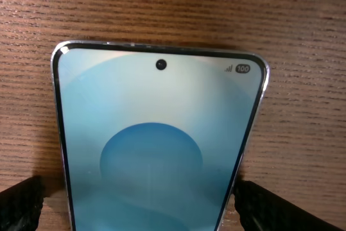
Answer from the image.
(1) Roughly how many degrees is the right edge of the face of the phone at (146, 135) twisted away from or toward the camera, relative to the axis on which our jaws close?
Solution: away by 2 deg
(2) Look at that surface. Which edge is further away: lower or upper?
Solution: lower
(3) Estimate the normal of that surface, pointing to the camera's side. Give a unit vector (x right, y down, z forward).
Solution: (0.16, 0.42, -0.90)
